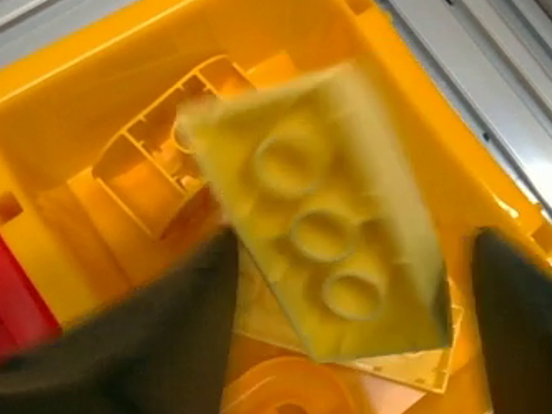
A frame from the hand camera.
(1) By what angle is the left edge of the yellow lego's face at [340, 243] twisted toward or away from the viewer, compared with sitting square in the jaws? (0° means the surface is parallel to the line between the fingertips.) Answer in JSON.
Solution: {"direction": "away", "degrees": 6}
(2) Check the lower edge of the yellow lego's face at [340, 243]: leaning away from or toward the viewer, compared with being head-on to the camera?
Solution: away
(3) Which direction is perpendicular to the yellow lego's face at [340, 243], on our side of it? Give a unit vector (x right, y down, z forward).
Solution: x=-0.22, y=0.27, z=-0.94
